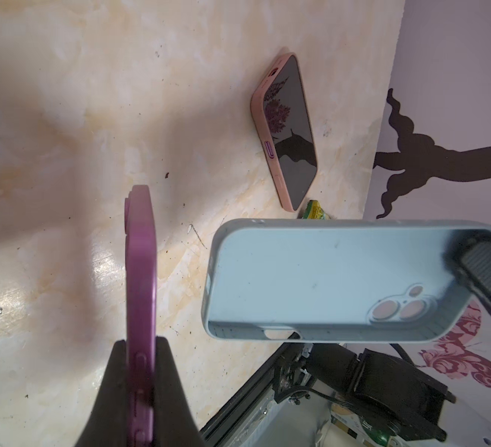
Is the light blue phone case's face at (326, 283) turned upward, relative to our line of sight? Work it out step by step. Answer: Normal (right, down, forward): x=0.36, y=0.46, z=-0.81
Result: Nope.
